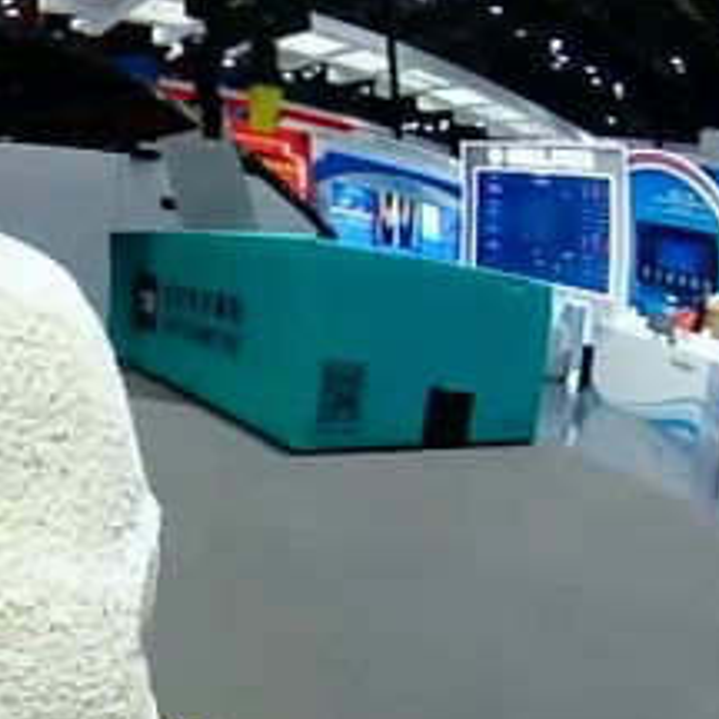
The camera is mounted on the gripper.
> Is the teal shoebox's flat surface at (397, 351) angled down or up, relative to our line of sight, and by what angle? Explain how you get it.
Normal (right, down, forward): (0.64, 0.20, -0.74)
Result: 15° down
